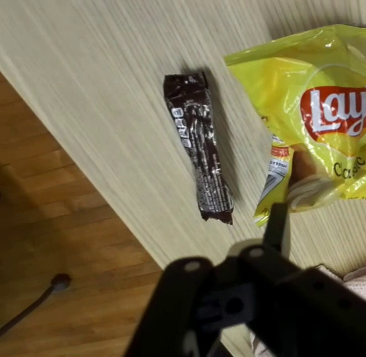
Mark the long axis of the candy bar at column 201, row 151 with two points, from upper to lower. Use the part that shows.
column 179, row 71 and column 222, row 226

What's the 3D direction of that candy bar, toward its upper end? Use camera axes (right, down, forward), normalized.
[-0.25, -0.86, -0.44]

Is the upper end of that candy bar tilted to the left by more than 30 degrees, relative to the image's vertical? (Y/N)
N

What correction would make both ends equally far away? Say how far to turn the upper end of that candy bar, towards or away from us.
turn it away from us by 24 degrees

